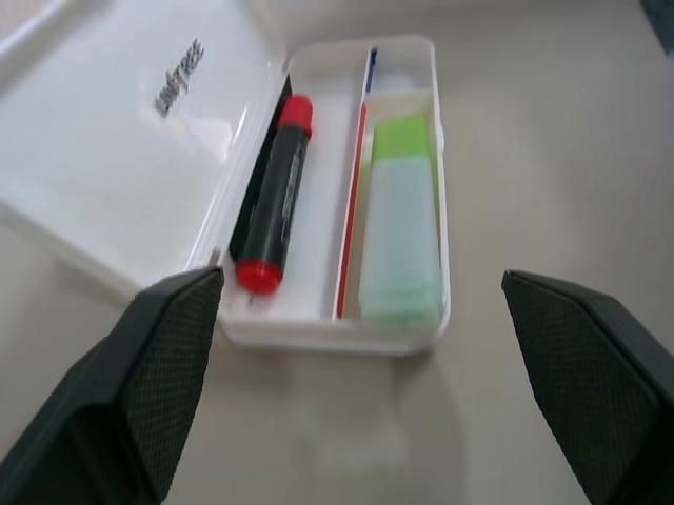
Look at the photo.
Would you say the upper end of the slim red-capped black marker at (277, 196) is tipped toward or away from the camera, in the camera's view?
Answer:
Away
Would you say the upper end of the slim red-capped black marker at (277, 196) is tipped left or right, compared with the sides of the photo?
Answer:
Right
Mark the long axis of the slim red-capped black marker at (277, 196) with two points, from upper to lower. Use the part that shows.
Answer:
(300, 94) and (254, 294)
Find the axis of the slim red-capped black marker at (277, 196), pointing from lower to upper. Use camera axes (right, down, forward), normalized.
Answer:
(0.08, -0.80, 0.60)
